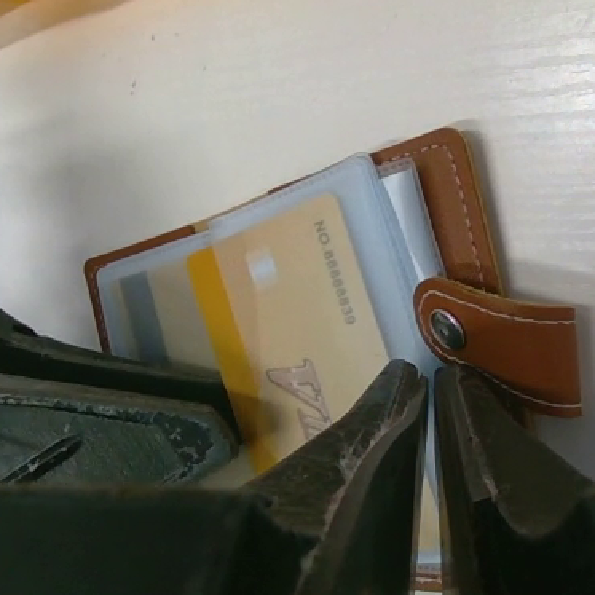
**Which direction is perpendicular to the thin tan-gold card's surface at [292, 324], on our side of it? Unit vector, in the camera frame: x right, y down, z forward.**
(-0.69, 0.16, -0.70)

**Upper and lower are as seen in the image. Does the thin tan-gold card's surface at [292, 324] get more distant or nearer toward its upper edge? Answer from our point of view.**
nearer

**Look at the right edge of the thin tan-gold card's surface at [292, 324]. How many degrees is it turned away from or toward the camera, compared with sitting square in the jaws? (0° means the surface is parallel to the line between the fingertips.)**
32° toward

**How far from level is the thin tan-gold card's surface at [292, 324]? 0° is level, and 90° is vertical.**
3°

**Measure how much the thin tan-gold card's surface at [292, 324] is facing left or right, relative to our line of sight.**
45° left

